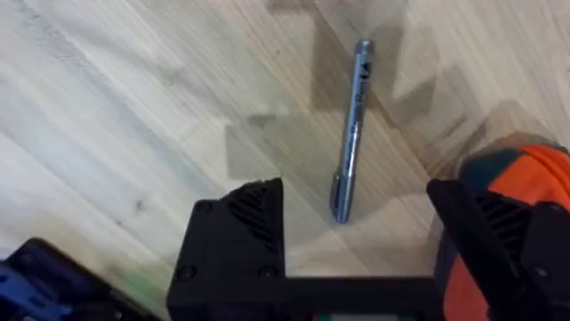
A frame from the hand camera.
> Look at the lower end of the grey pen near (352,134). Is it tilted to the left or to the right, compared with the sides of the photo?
left
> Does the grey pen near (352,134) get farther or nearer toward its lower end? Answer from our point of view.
farther
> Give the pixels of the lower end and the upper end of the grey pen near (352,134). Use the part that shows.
(338,222) and (366,40)
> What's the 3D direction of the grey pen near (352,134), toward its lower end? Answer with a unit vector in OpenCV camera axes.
[-0.06, 0.91, 0.40]
